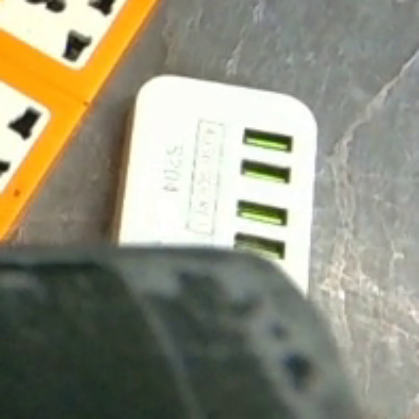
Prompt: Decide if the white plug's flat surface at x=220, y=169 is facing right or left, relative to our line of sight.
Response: Right

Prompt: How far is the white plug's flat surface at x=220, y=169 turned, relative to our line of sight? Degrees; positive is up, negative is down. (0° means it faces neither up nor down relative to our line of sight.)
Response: 10

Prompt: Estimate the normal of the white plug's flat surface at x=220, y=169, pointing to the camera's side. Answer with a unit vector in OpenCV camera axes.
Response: x=0.15, y=-0.14, z=-0.98

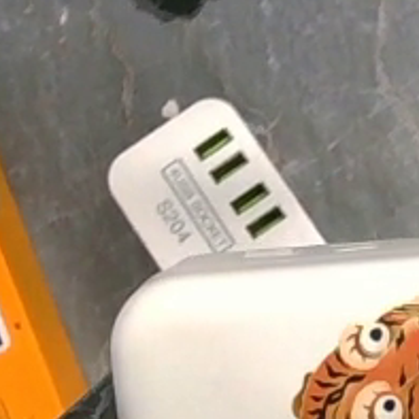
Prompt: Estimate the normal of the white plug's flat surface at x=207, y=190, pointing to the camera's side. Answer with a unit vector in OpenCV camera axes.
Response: x=-0.20, y=-0.21, z=-0.96

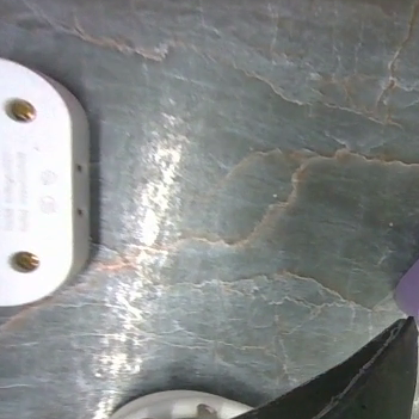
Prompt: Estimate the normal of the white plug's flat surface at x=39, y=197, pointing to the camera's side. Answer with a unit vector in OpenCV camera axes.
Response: x=-0.05, y=0.08, z=-1.00

